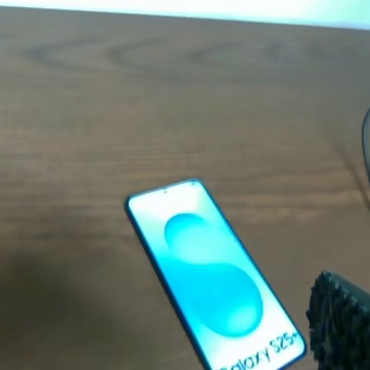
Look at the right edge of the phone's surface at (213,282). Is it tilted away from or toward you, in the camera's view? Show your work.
Normal (right, down, forward): [0.28, -0.60, -0.75]
Result: away
